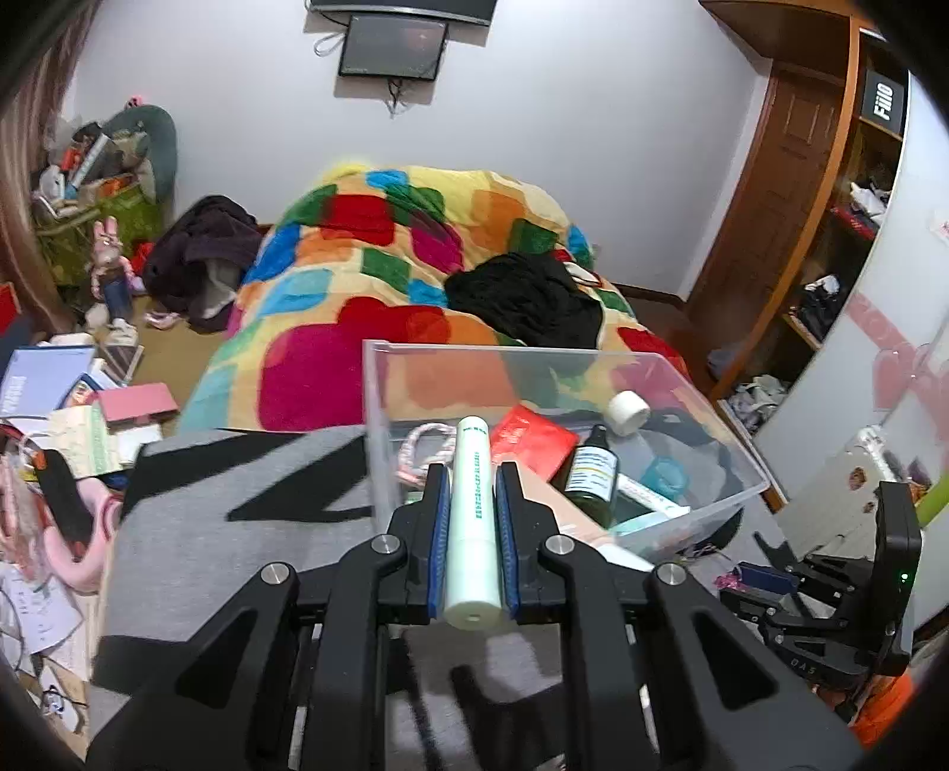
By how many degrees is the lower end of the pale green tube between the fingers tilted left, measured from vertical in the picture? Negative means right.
1

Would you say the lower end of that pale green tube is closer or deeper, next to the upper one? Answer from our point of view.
Closer.

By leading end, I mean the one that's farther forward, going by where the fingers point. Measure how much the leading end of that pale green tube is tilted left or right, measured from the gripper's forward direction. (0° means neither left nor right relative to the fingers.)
Right by 1 degree.

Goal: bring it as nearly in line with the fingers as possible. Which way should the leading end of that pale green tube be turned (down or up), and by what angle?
Turn it down by 5 degrees.

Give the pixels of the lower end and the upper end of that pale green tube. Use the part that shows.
<471, 630> and <474, 416>

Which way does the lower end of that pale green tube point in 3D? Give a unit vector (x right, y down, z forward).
x=-0.01, y=0.36, z=-0.93

